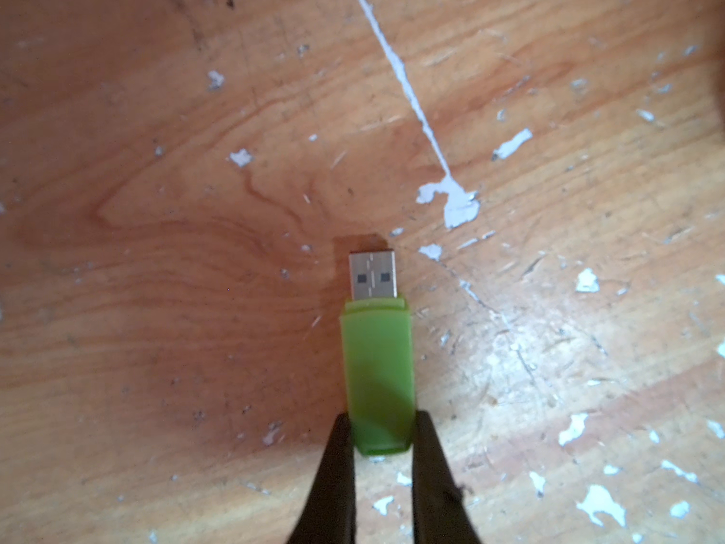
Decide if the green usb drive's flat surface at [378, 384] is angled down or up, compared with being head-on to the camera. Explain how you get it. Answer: Normal (right, down, forward): (-0.06, 0.19, -0.98)
Result: down
